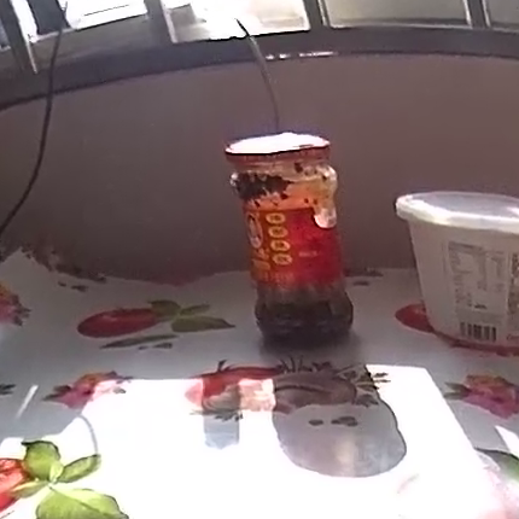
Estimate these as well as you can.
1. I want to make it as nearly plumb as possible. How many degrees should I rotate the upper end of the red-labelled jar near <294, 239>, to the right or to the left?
Turn it left by 2°.
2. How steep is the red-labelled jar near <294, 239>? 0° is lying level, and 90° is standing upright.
88°.
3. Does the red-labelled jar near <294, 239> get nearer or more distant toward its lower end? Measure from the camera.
More distant.
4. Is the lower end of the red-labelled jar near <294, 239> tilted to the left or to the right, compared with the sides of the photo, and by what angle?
Right by 7°.
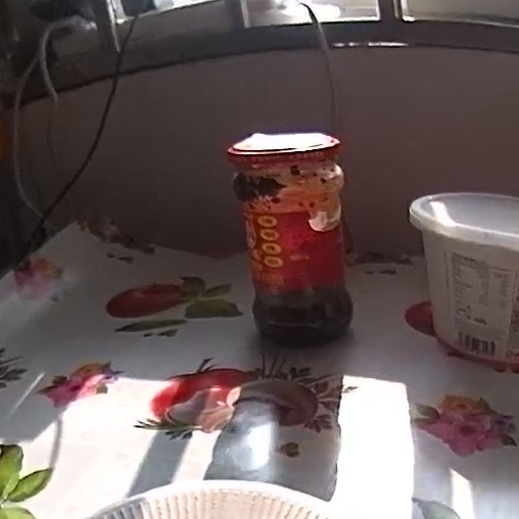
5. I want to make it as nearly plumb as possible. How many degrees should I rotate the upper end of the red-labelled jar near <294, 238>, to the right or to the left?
Turn it right by 1°.
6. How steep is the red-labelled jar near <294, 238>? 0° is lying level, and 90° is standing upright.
89°.
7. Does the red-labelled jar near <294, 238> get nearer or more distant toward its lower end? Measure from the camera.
More distant.
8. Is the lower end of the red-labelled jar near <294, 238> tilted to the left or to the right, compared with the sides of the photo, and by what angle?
Right by 8°.
